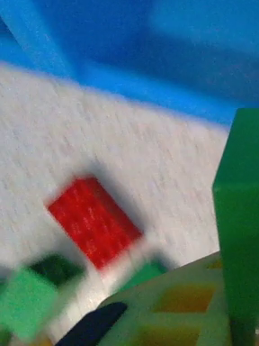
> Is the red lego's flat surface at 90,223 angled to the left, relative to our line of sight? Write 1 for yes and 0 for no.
1
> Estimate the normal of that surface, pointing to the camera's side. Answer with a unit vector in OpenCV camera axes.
[-0.45, 0.04, -0.89]
